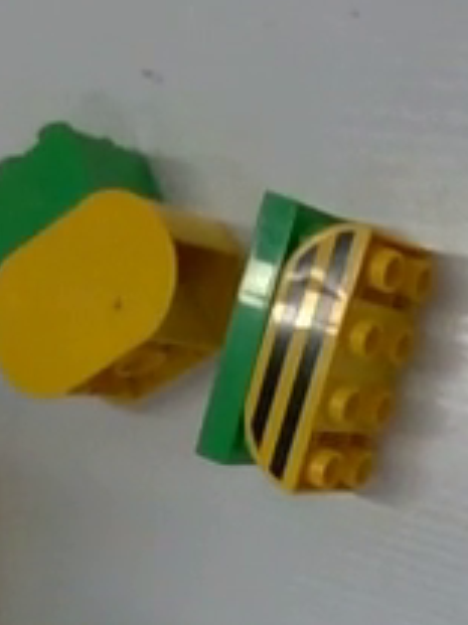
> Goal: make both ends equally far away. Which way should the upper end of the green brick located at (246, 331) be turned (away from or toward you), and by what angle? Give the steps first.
Ends: upper (284, 196); lower (211, 461)
Axis, lower to upper (right, down, forward): x=0.29, y=-0.95, z=-0.09
Result: turn it 6 degrees away from me
